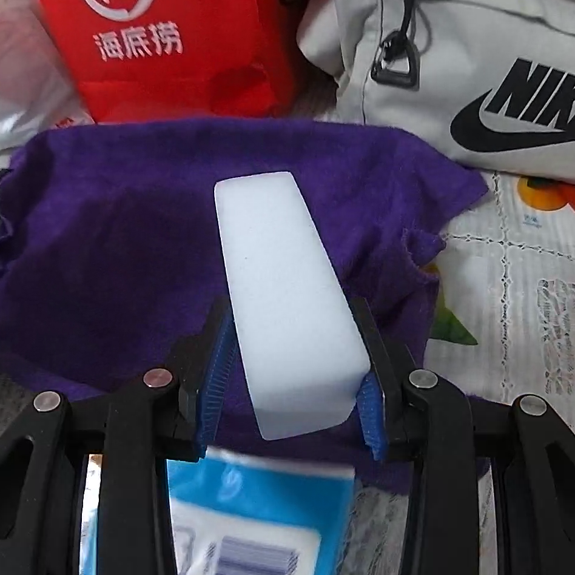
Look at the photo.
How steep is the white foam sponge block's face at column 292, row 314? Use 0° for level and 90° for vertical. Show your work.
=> Normal (right, down, forward): (-0.05, -0.56, -0.83)
Up: (-0.09, -0.49, -0.87)
Result: 5°
